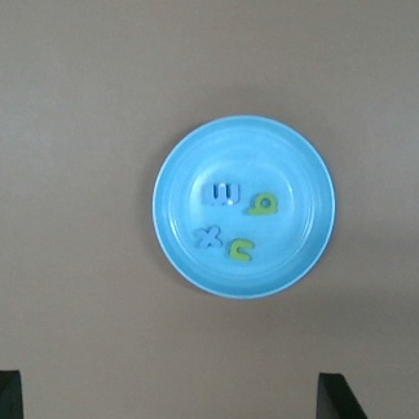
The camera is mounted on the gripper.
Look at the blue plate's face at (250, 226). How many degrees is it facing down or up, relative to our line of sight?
down by 5 degrees
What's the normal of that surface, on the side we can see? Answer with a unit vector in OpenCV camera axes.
(0.05, 0.05, -1.00)
